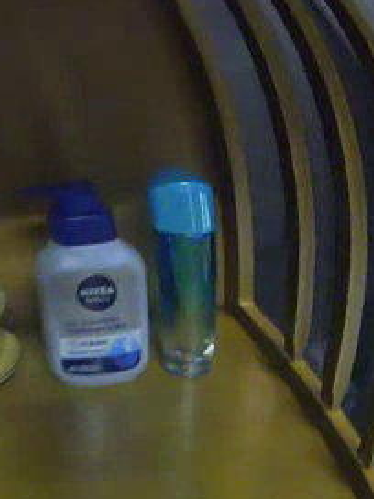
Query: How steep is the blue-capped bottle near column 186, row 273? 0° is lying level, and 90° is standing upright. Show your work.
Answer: Ends: lower column 183, row 375; upper column 177, row 172
Axis, upper to lower (right, down, forward): (-0.04, 0.90, 0.43)
Up: (0.02, -0.92, -0.40)
Result: 88°
